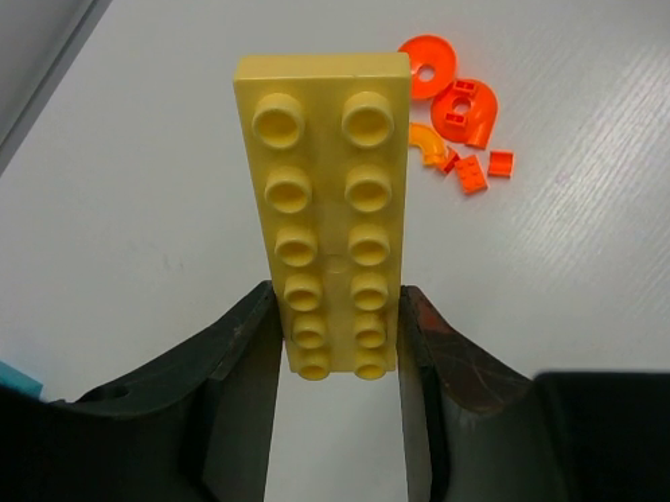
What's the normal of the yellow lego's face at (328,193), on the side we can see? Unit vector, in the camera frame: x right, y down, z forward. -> x=-0.03, y=0.69, z=-0.72
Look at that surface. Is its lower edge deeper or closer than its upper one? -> Deeper.
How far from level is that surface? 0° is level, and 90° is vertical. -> 52 degrees.
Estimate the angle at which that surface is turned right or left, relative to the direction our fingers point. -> 0 degrees.
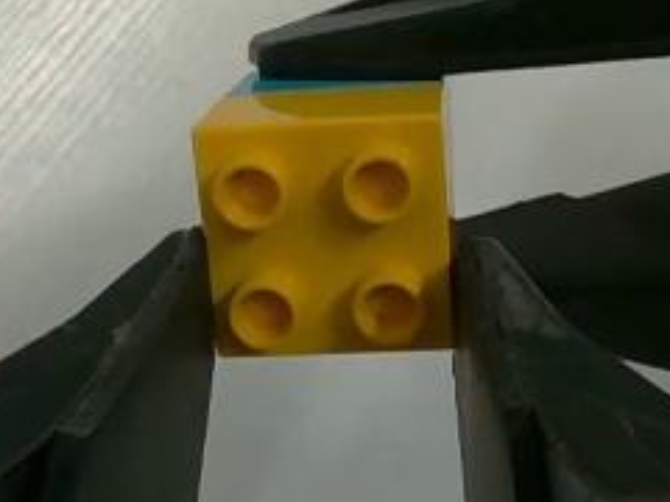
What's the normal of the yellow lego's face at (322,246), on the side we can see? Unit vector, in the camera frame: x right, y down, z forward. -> x=-0.09, y=0.29, z=-0.95
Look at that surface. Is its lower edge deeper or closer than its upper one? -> Deeper.
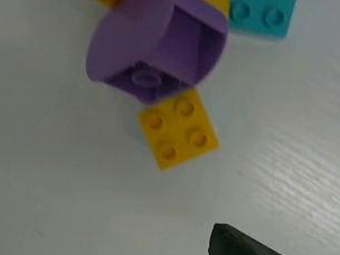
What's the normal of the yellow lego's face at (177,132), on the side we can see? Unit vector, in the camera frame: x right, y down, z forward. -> x=-0.05, y=0.10, z=-0.99
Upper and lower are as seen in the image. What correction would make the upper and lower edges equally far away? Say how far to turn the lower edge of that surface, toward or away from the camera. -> Turn it 6 degrees toward the camera.
